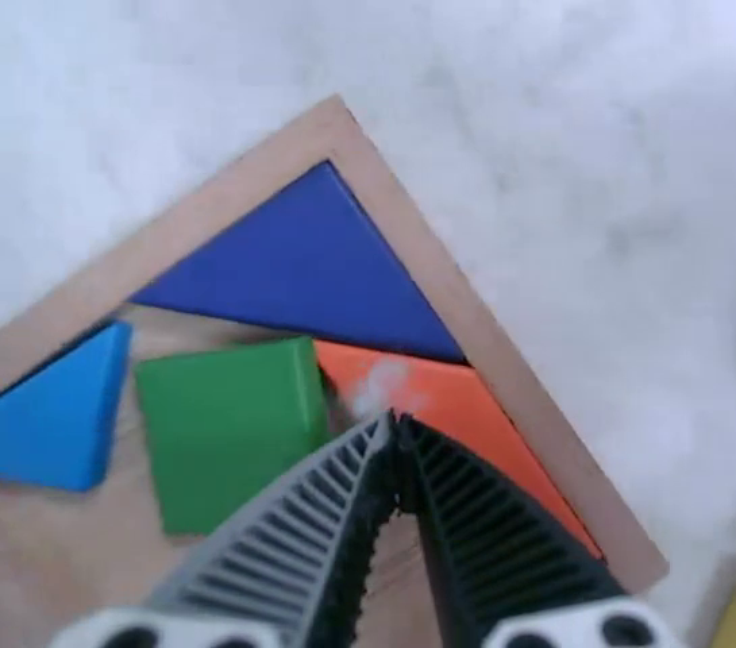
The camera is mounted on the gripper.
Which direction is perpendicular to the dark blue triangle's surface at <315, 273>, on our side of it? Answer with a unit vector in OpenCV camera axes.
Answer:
[-0.05, -0.01, -1.00]
